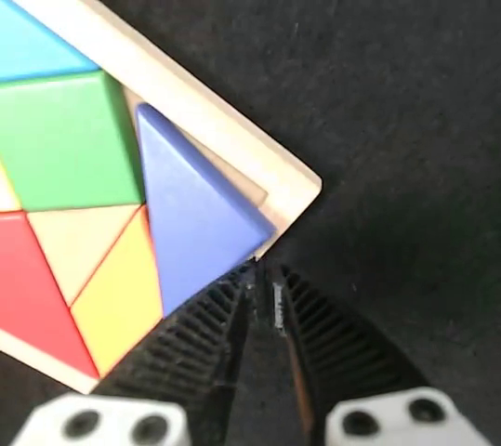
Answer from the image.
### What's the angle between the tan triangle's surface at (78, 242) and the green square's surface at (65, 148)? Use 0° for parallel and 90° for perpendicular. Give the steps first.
Normal (right, down, forward): x=-0.09, y=0.48, z=-0.87
Other normal: x=-0.11, y=0.47, z=-0.88
Result: 1 degree

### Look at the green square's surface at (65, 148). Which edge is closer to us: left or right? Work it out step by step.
Normal (right, down, forward): x=-0.11, y=0.47, z=-0.88
Result: the right edge

